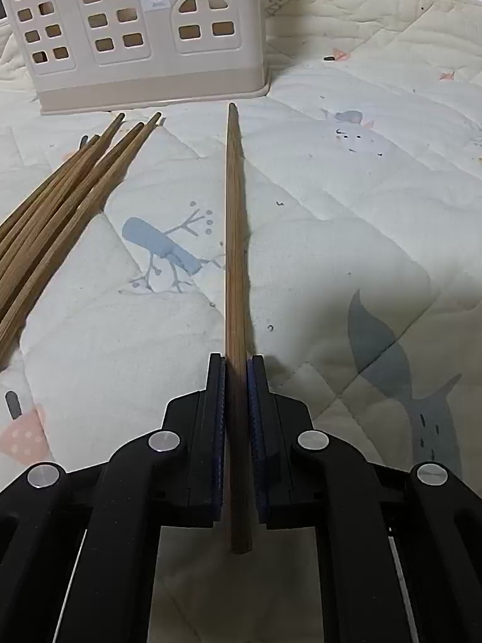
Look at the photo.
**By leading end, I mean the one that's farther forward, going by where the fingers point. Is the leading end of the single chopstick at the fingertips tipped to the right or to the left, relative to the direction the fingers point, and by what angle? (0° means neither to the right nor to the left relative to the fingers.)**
0 degrees

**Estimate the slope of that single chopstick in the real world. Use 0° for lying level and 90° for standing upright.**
1 degree

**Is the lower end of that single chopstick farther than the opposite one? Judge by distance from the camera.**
No

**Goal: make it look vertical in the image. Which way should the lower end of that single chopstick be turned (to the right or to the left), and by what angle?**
Turn it left by 1 degree

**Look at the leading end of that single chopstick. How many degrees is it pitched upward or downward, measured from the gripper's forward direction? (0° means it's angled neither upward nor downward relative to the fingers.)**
Up by 36 degrees

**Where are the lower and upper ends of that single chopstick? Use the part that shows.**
(238,553) and (234,104)

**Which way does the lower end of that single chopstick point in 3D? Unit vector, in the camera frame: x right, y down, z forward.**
x=0.02, y=0.85, z=-0.53

